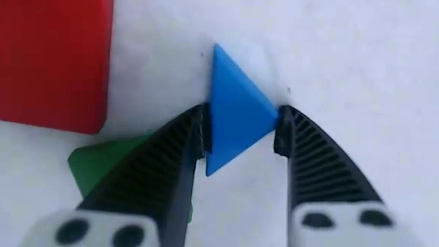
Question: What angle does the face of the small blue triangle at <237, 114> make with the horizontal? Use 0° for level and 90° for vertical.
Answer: 2 deg.

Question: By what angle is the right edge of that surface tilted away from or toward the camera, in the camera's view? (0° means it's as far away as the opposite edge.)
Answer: 1 deg toward.

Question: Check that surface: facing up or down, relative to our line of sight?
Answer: Down.

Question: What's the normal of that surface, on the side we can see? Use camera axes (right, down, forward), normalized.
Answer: x=-0.07, y=0.52, z=-0.85

